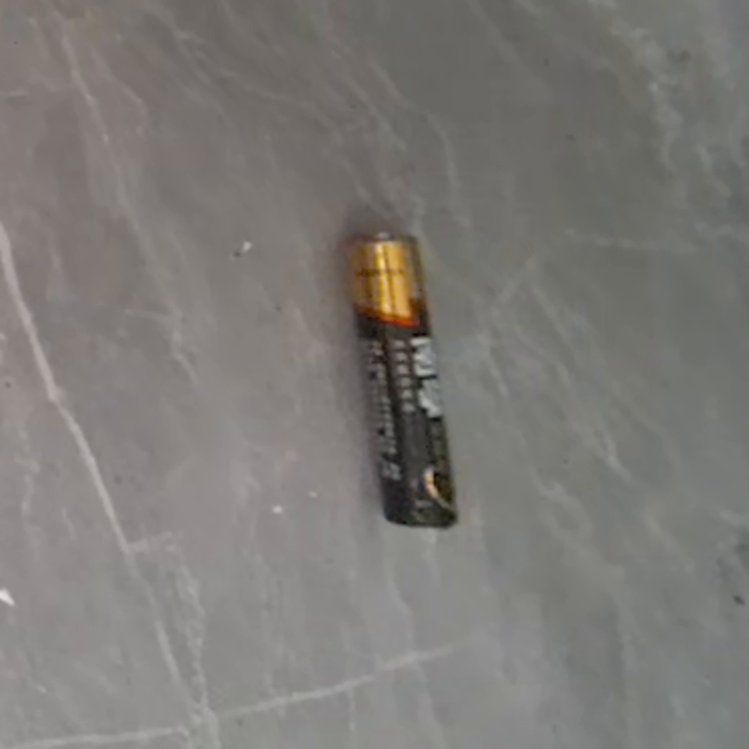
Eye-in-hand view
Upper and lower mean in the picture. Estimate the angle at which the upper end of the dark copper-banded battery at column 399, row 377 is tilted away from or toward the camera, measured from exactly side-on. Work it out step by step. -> Ends: upper column 377, row 235; lower column 423, row 526
Axis, lower to upper (right, down, forward): [-0.09, -0.99, -0.11]
Result: Toward the camera by 7 degrees.
